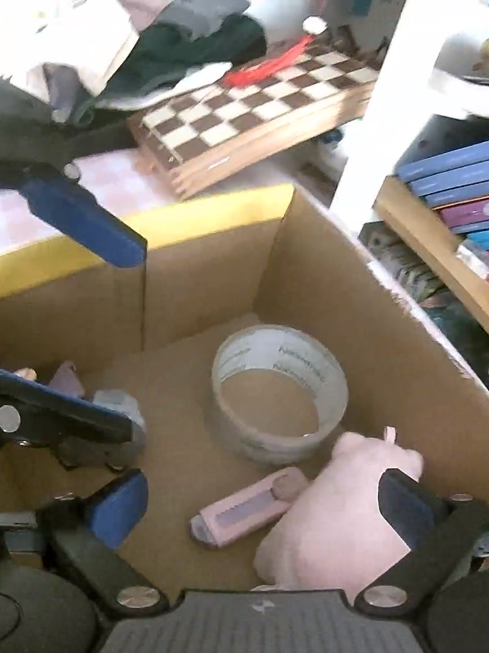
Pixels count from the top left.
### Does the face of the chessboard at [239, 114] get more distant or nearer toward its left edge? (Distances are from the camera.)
more distant

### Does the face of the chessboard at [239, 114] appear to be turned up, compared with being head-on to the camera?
yes

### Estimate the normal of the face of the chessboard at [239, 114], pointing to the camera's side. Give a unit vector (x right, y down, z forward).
[-0.21, -0.45, -0.87]

